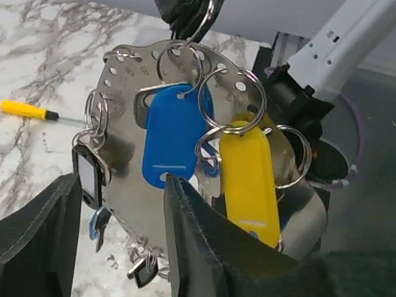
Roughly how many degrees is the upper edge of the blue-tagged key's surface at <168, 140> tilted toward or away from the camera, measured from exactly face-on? toward by 22 degrees
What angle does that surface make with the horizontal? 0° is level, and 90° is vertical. 63 degrees
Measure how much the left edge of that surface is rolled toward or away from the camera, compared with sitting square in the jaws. away by 12 degrees
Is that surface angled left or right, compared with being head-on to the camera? left
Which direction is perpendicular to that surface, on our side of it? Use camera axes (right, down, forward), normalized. x=-0.07, y=0.39, z=-0.92
